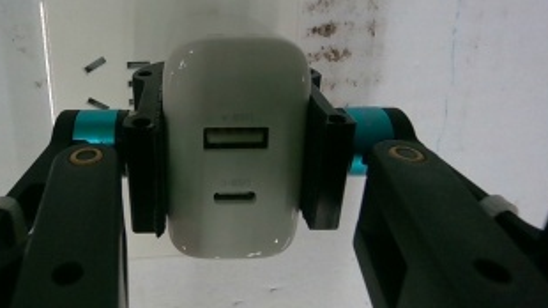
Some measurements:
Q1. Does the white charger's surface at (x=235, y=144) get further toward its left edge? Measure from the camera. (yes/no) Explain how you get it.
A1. Normal (right, down, forward): (0.23, 0.39, -0.89)
Result: no

